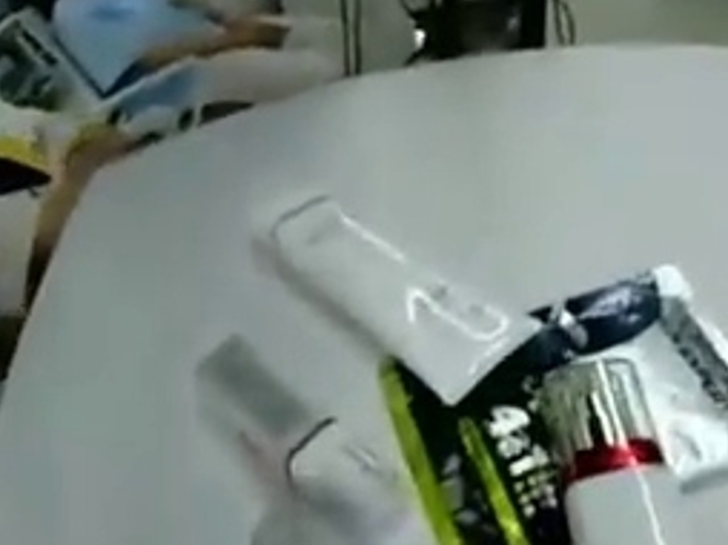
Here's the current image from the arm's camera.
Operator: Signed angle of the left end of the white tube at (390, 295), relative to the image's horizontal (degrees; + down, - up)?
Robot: -34
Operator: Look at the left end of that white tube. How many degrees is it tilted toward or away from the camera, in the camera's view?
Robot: Away from the camera by 34 deg
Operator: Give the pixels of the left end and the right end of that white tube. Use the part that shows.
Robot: (276, 219) and (507, 373)
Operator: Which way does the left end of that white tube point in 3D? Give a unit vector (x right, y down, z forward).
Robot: (-0.68, -0.45, 0.59)
